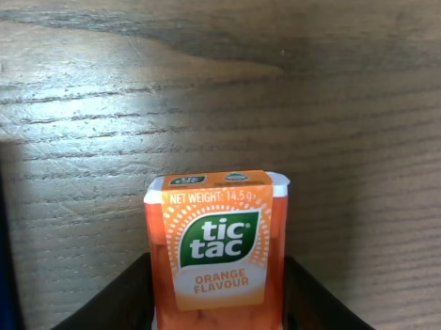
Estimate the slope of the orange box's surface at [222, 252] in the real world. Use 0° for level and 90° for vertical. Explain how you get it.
Normal (right, down, forward): [0.09, 0.21, -0.97]
Up: [0.14, 0.21, -0.97]
Result: 3°.

